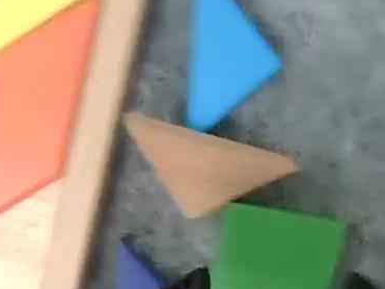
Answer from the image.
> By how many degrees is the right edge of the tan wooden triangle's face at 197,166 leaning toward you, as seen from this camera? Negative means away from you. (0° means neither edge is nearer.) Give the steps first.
Normal (right, down, forward): (-0.01, 0.39, -0.92)
Result: 0
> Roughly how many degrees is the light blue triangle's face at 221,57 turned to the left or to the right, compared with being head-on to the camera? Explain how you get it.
Normal (right, down, forward): (-0.11, 0.08, -0.99)
Result: Left by 3 degrees
